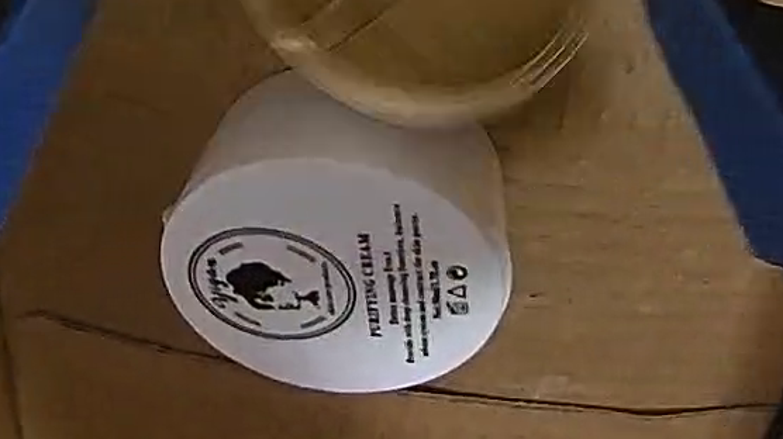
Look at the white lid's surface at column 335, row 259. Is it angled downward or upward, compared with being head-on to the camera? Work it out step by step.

Normal (right, down, forward): (-0.09, 0.61, -0.79)
Result: Downward.

